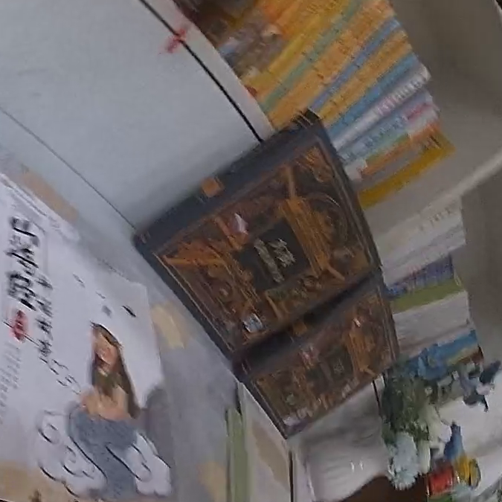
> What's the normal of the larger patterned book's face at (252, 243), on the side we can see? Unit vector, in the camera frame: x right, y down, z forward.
x=0.28, y=0.54, z=-0.79
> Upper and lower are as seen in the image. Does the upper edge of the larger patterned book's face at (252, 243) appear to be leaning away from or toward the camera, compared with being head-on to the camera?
Toward.
